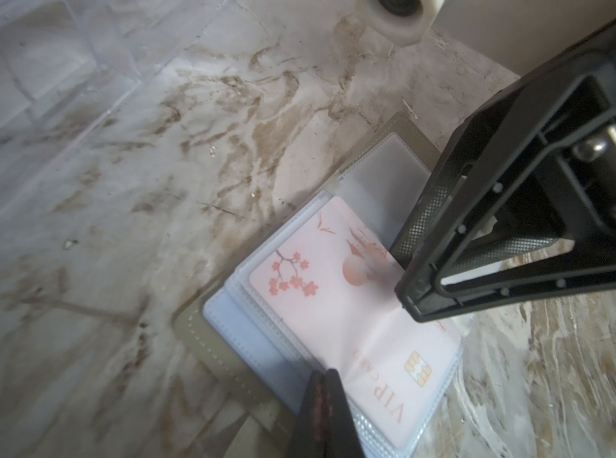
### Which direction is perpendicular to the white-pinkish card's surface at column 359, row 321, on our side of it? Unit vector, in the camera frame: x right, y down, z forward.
[0.27, -0.37, -0.89]

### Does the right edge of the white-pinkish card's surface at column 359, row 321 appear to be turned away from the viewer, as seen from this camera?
Yes

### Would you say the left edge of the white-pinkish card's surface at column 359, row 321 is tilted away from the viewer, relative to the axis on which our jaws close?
No

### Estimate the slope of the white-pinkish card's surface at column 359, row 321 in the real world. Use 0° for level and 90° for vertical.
2 deg

